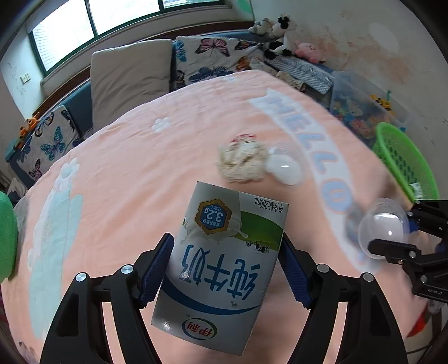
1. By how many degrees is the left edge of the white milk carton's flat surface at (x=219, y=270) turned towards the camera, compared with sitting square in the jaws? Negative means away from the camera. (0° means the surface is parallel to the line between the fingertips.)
-4
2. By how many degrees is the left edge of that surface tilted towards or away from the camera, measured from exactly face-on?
4 deg away.
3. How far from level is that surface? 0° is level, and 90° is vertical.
8 deg.
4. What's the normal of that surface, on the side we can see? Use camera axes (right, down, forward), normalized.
[-0.05, -0.44, -0.90]
